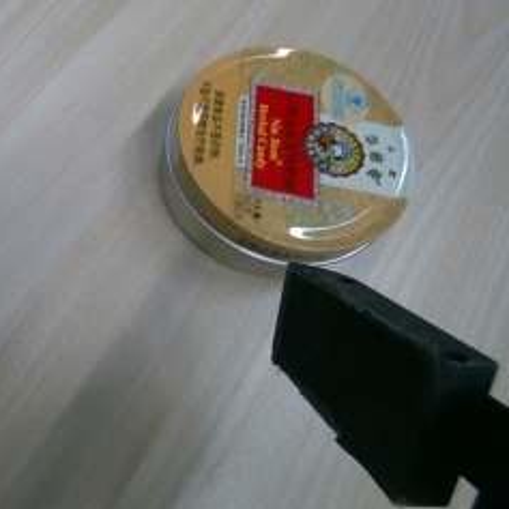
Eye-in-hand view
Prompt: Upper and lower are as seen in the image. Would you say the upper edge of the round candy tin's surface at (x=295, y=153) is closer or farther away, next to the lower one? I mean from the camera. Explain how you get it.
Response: Normal (right, down, forward): x=0.42, y=-0.34, z=-0.84
Result: farther away

